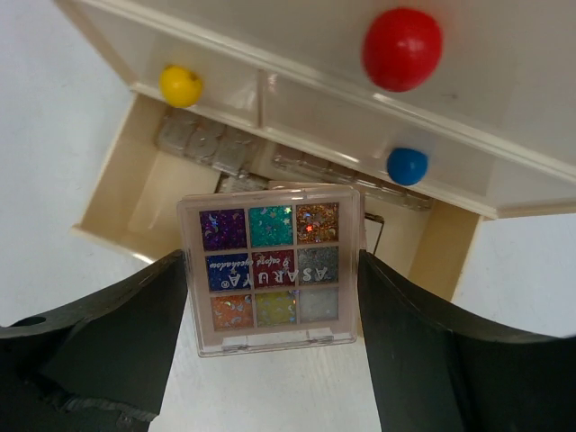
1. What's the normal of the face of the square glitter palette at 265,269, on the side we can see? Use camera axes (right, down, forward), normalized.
(0.07, 0.22, -0.97)
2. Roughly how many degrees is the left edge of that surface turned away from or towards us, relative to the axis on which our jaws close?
4° towards us.
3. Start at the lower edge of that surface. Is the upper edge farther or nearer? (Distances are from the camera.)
Nearer.
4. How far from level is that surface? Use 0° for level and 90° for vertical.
17°.
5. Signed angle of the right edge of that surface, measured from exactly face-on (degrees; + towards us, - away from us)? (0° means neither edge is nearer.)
-1
